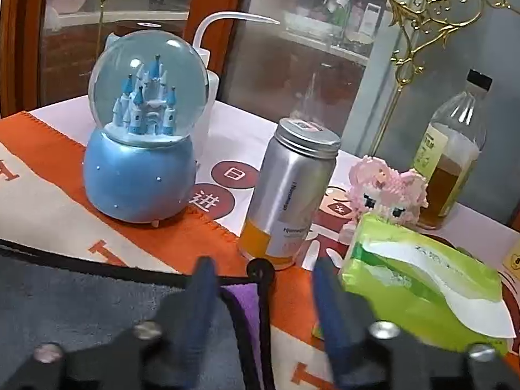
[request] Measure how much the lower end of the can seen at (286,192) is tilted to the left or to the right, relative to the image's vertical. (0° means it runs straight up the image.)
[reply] 19° left
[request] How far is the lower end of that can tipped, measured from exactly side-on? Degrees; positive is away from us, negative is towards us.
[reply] 23
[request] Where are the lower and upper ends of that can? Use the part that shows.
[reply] (261,263) and (310,121)
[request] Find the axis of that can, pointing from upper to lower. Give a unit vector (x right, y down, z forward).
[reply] (-0.27, 0.87, 0.40)
